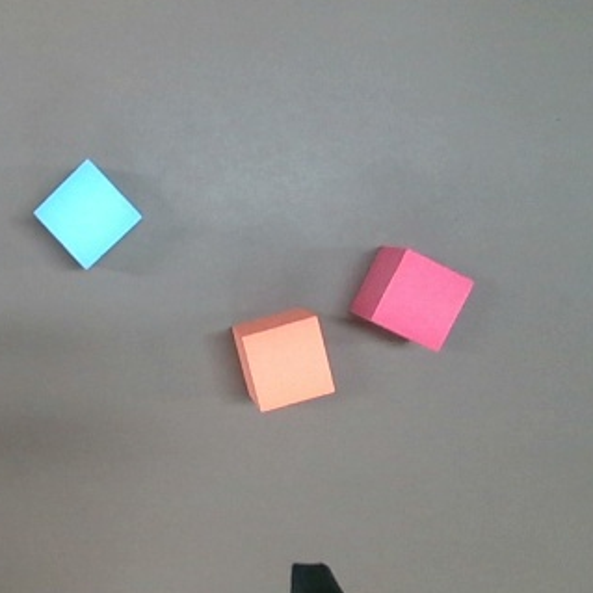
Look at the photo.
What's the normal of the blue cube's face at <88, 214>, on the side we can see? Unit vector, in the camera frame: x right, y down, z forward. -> (0.22, 0.09, -0.97)
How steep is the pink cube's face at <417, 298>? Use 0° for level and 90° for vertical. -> 1°
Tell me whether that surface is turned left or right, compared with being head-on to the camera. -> right
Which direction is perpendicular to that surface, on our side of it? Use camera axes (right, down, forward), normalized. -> (0.21, 0.09, -0.97)
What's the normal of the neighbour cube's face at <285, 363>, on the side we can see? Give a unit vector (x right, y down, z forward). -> (0.21, 0.13, -0.97)
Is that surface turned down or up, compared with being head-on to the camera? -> down
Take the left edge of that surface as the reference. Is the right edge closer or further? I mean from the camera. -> further
